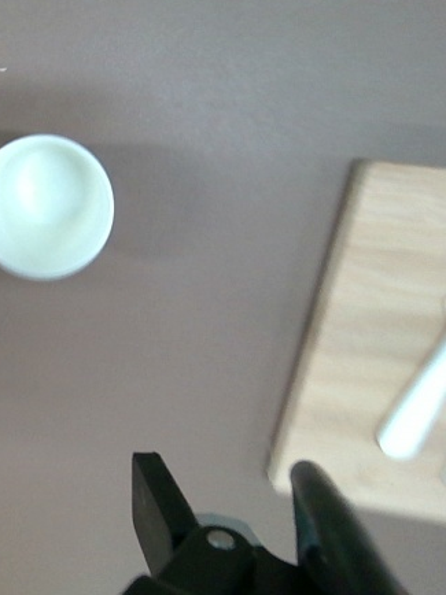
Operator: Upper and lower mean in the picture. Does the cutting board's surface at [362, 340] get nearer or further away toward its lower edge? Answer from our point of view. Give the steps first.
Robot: Normal (right, down, forward): x=0.20, y=0.33, z=-0.92
Result: Further away.
